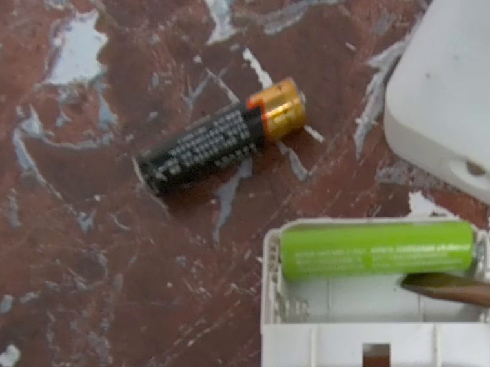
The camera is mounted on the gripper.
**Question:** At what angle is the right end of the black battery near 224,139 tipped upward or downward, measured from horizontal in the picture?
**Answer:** Upward by 27 deg.

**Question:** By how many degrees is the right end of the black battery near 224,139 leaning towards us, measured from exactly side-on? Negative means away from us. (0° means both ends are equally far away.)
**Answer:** 2

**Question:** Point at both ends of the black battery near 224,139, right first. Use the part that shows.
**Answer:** 304,98 and 142,181

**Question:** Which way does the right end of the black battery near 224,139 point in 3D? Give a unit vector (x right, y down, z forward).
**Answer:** [0.89, -0.46, -0.04]

